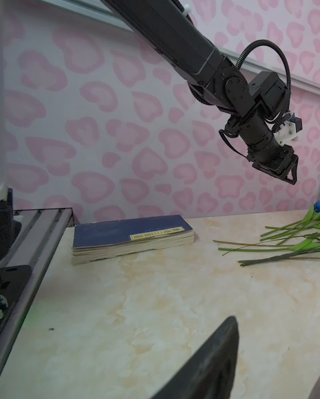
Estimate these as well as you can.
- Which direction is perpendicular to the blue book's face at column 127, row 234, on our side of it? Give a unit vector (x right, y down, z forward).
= (-0.03, -0.95, -0.31)
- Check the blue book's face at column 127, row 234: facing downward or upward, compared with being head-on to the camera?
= Up.
